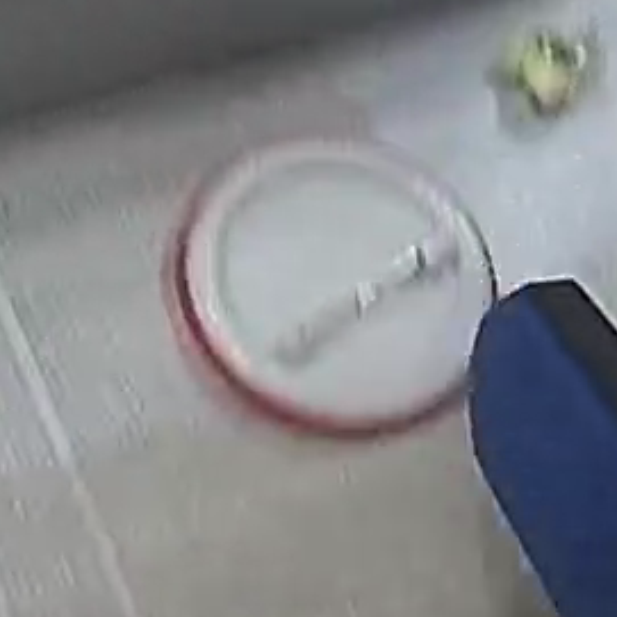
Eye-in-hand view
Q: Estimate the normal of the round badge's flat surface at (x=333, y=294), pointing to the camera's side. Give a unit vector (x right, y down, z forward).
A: (0.27, -0.48, -0.83)
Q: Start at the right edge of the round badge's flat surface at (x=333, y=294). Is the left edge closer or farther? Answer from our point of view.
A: Closer.
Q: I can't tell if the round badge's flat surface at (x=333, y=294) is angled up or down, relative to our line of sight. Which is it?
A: Up.
